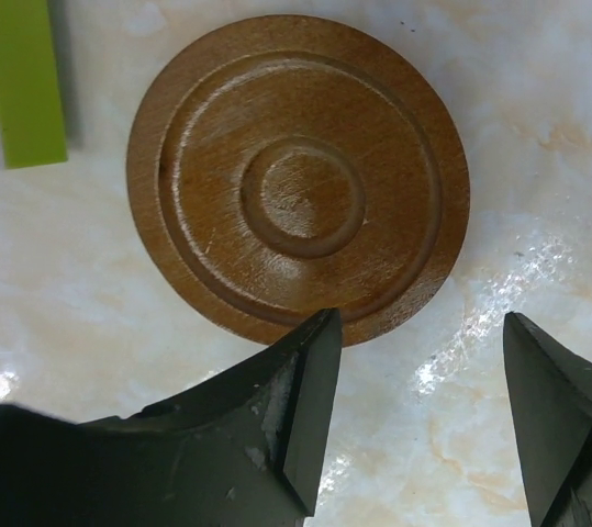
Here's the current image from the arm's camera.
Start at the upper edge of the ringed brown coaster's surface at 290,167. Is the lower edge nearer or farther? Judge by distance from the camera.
farther
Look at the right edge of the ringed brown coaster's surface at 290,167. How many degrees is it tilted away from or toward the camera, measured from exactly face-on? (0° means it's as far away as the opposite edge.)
10 degrees toward
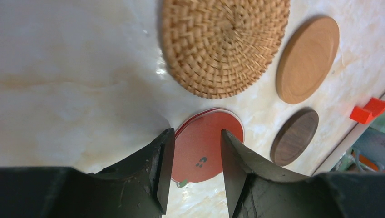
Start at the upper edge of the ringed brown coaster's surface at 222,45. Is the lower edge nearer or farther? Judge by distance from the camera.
farther
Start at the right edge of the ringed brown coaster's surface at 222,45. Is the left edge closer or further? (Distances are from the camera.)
closer
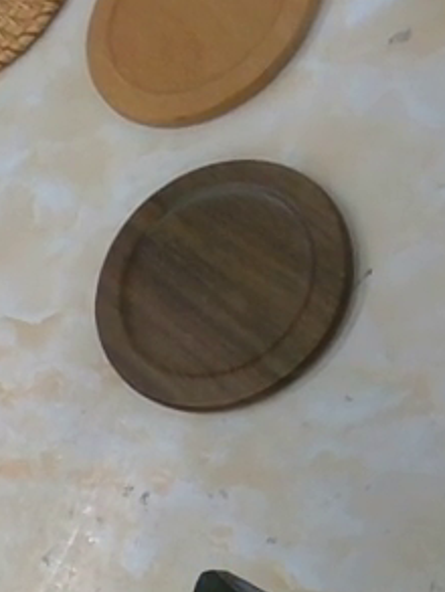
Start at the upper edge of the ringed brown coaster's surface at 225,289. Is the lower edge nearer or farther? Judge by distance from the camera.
nearer
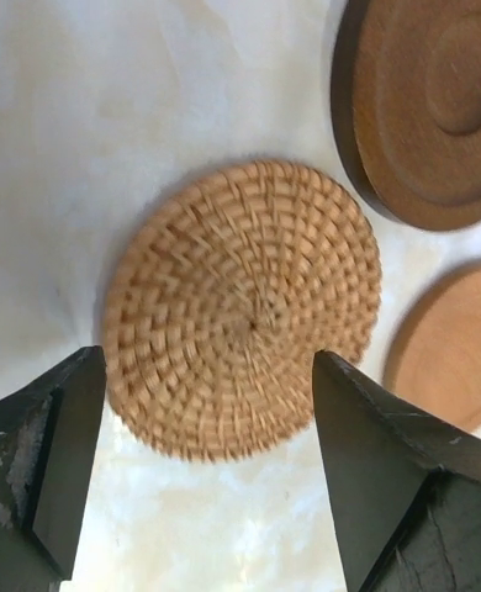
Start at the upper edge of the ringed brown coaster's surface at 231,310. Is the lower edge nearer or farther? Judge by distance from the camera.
farther
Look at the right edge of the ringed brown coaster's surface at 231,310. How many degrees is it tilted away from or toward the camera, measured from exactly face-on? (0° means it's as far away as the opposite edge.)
30 degrees away
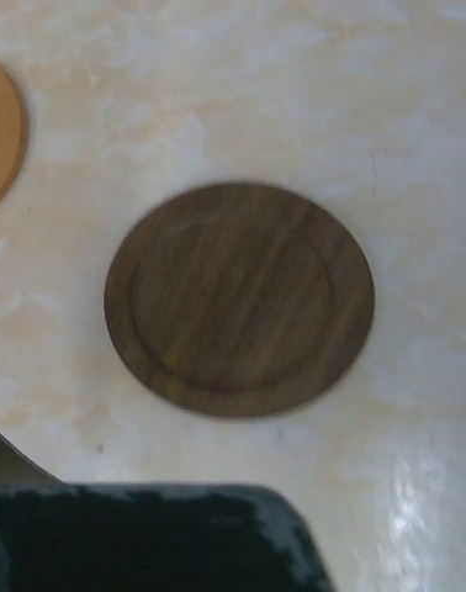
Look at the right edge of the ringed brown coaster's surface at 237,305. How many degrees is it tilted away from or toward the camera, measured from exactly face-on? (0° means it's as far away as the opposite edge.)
0 degrees
